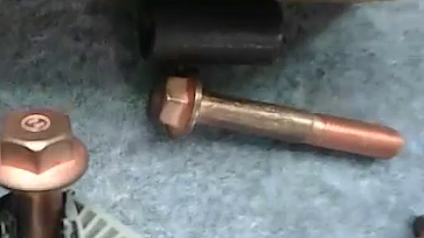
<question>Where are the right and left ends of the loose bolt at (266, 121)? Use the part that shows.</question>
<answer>(402, 146) and (150, 100)</answer>
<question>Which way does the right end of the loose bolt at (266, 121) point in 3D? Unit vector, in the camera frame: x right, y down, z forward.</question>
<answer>[0.89, 0.17, 0.42]</answer>
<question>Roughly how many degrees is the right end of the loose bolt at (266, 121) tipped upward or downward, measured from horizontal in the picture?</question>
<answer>10 deg down</answer>
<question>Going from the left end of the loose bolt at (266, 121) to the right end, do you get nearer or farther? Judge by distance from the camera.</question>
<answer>Farther</answer>
